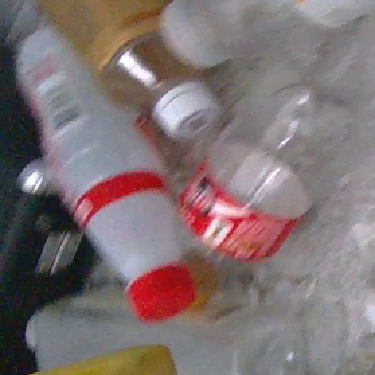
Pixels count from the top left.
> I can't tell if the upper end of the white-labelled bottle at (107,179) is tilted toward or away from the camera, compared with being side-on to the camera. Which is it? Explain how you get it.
Ends: upper (26,30); lower (178,311)
Axis, lower to upper (right, down, forward): [-0.42, -0.77, 0.48]
Result: Away
